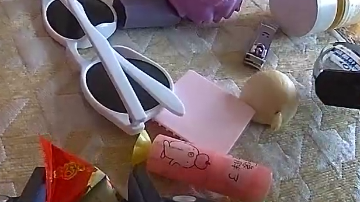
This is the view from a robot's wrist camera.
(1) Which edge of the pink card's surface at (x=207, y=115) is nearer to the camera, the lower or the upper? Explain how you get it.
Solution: Normal (right, down, forward): [0.29, -0.67, -0.68]
Result: Lower
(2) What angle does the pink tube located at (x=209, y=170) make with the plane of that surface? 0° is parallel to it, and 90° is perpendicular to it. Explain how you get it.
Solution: Ends: left (x=149, y=149); right (x=269, y=190)
Axis, right to left (right, down, forward): [-0.94, -0.31, 0.11]
Other normal: [0.29, -0.67, -0.68]
Result: 8°
